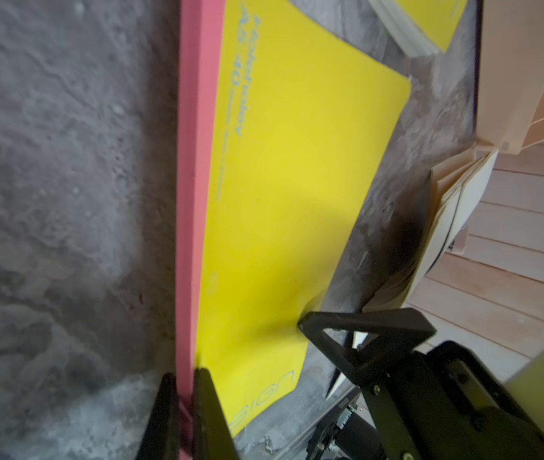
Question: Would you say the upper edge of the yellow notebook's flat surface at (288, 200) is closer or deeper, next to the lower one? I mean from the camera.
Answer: closer

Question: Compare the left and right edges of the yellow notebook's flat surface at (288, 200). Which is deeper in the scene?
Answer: right

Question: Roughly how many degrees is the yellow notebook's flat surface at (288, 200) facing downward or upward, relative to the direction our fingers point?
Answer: 0 degrees

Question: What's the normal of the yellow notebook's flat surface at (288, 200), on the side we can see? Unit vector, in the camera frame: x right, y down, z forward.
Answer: (0.80, 0.34, -0.49)

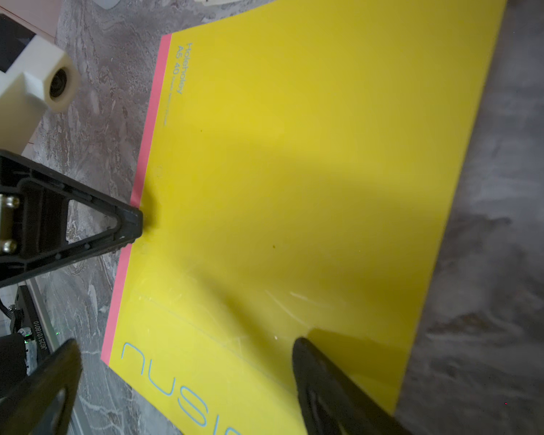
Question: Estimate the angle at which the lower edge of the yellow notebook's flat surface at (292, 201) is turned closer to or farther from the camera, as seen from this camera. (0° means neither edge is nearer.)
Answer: 6 degrees closer

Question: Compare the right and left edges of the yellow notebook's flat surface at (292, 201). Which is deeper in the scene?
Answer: left

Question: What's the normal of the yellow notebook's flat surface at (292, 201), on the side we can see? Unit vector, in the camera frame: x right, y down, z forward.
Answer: (-0.40, -0.06, -0.92)

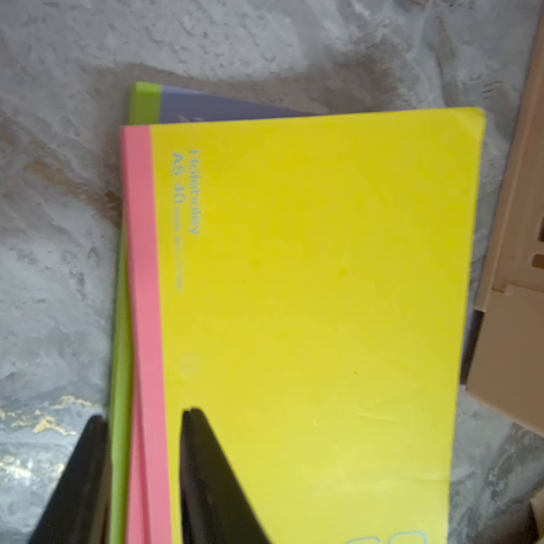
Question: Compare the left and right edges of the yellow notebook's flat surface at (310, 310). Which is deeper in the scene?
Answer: right

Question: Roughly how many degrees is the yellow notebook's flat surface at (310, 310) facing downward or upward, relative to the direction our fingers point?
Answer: 18 degrees up

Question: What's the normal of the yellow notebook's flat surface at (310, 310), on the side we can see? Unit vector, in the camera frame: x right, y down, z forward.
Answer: (0.55, 0.27, -0.79)

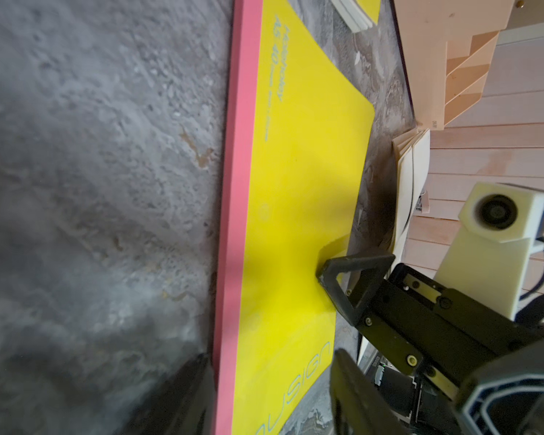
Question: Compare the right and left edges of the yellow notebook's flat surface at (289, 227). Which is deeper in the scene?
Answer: right

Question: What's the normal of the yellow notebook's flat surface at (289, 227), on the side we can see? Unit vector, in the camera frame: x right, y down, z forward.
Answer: (0.80, 0.14, -0.58)

